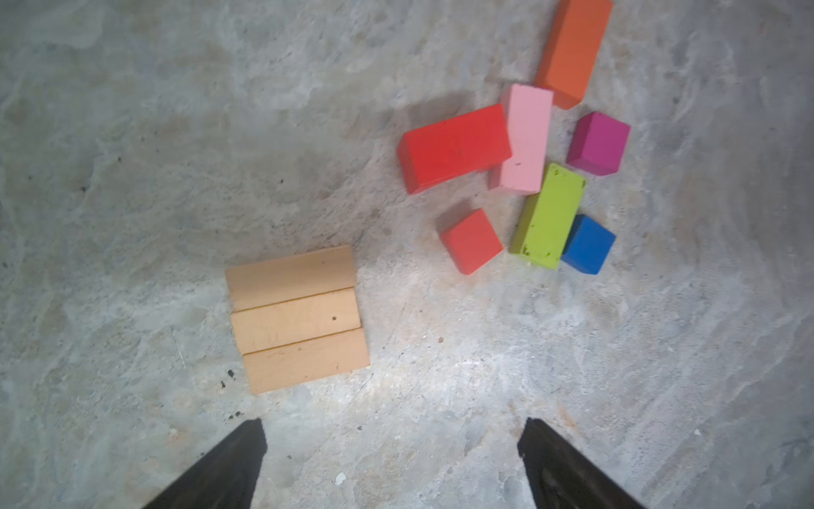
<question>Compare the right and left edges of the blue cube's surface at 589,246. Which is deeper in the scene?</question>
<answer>Right.</answer>
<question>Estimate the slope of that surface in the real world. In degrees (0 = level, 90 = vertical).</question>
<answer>1 degree.</answer>
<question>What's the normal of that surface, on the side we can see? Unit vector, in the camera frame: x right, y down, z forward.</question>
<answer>x=0.16, y=0.08, z=-0.98</answer>
